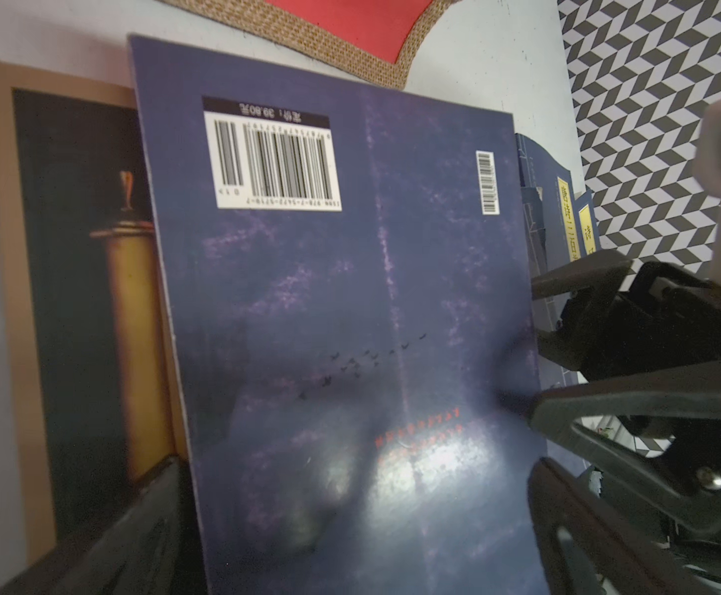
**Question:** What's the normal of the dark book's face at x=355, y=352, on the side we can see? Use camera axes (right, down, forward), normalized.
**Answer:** (0.54, -0.10, -0.84)

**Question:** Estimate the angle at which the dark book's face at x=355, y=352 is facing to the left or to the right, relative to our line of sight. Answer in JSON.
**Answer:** {"direction": "right", "degrees": 32}

